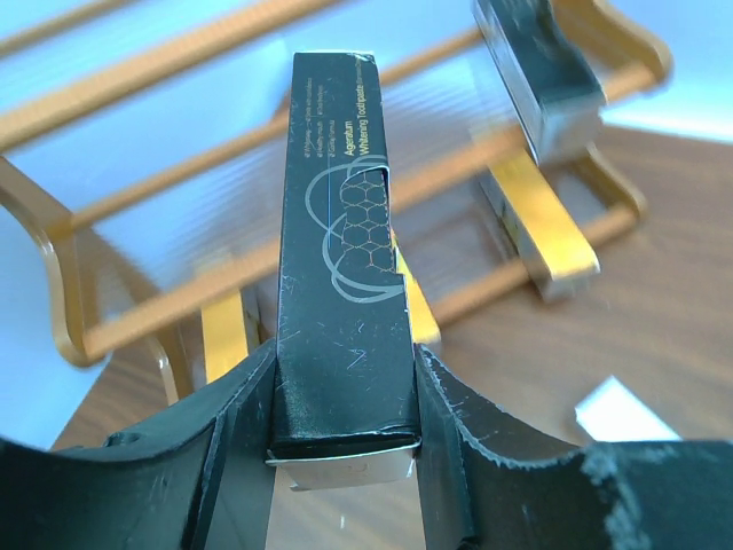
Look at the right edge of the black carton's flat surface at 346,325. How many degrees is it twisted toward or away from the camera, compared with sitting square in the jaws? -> 2° toward
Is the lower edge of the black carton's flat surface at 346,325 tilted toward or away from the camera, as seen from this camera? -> toward
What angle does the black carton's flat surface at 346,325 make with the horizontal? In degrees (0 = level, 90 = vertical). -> 10°
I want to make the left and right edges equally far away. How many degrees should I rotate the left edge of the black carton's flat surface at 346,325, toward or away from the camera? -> turn it 4° toward the camera
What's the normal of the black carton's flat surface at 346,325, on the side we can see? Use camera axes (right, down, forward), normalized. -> [-0.03, -0.56, -0.83]
